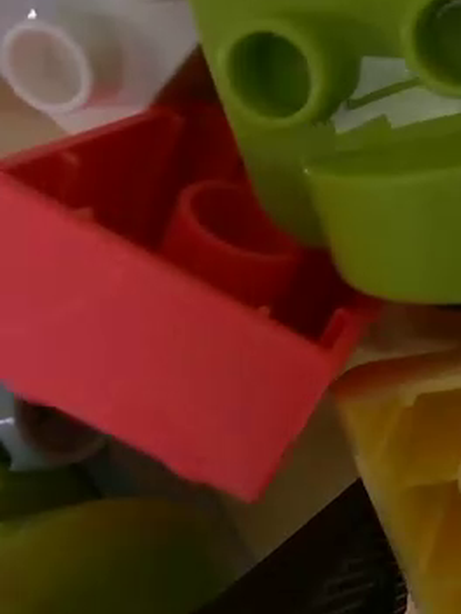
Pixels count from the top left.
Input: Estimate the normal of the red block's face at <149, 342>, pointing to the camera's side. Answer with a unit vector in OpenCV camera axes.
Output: [-0.45, 0.41, -0.80]
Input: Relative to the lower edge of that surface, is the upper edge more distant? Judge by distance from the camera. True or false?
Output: False
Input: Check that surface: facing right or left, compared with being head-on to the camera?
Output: Left
